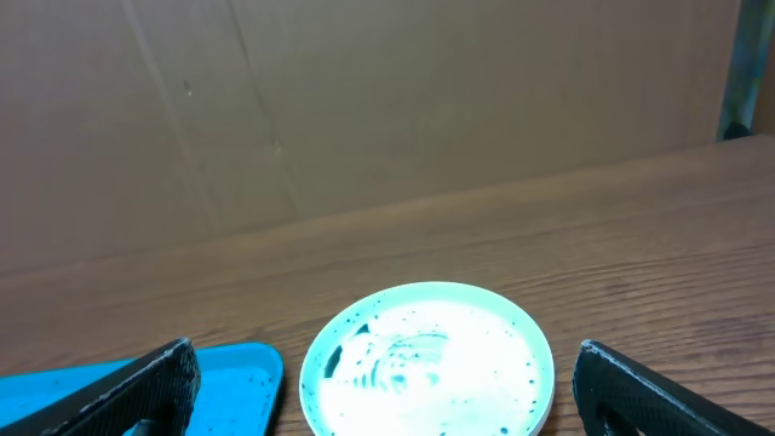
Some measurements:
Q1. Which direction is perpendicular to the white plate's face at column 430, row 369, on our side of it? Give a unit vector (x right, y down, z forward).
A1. [-0.17, -0.88, -0.45]

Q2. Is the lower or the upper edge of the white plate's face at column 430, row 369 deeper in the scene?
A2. upper

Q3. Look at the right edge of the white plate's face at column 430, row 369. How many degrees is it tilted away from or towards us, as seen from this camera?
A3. towards by 8°

